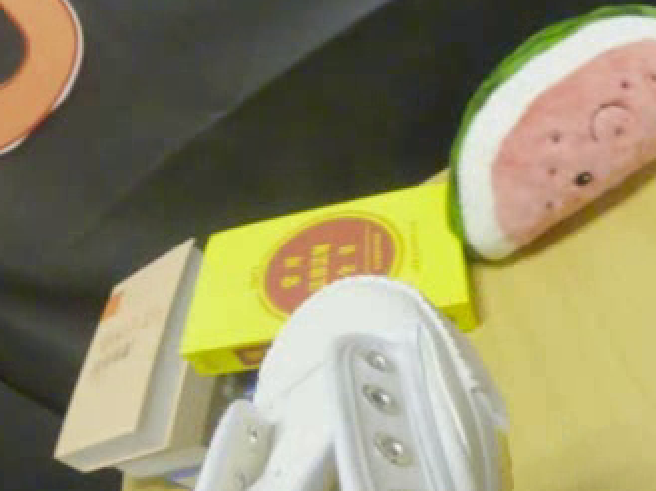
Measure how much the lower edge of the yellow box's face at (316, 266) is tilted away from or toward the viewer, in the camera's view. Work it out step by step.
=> Normal (right, down, forward): [-0.35, -0.64, -0.69]
Result: 41 deg toward the viewer
